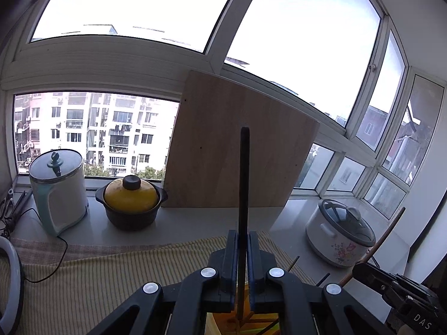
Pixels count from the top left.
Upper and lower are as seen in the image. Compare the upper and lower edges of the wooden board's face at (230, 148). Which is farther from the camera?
The lower edge.
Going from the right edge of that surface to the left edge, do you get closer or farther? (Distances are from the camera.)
Closer.
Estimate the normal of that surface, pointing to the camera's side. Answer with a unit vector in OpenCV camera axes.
x=0.40, y=0.41, z=-0.82
